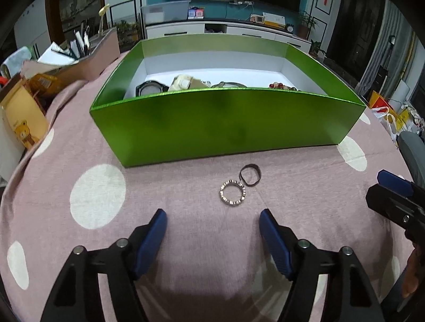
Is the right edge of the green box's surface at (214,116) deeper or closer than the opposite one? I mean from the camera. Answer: Deeper.
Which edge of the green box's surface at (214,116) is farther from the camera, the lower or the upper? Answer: Lower.
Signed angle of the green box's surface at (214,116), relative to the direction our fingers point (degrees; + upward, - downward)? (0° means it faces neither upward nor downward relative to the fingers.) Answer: -43
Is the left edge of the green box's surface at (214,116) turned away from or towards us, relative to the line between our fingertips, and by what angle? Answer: 10 degrees towards.
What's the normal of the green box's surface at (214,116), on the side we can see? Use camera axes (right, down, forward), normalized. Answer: (0.17, 0.82, -0.55)
